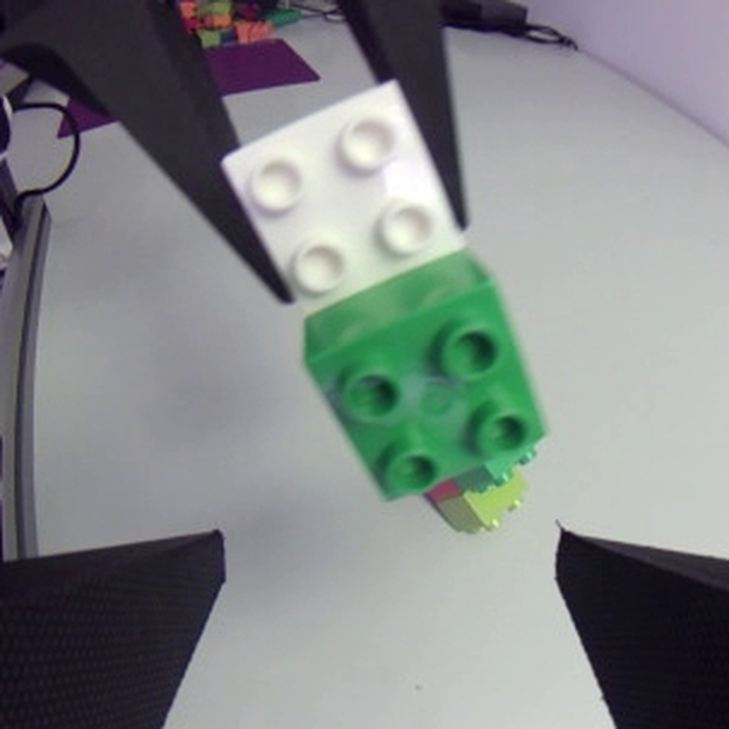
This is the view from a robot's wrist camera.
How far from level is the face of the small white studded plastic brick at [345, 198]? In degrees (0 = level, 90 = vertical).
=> 62°
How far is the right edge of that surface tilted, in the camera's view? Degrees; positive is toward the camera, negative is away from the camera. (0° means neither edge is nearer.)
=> 2
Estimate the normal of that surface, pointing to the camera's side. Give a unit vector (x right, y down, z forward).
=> (0.00, 0.36, -0.93)
